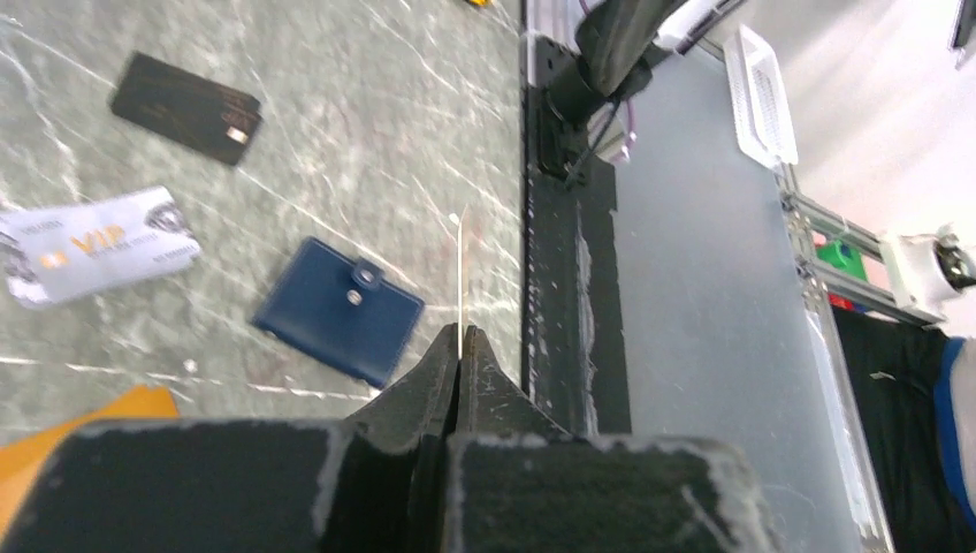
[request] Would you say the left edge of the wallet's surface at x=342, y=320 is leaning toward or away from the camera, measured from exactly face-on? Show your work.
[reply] Normal (right, down, forward): (0.49, -0.29, -0.82)
Result: toward the camera
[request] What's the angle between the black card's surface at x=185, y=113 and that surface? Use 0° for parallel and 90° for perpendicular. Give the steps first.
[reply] Normal (right, down, forward): (0.49, -0.34, -0.80)
Other normal: (0.49, -0.29, -0.82)
Result: 4 degrees
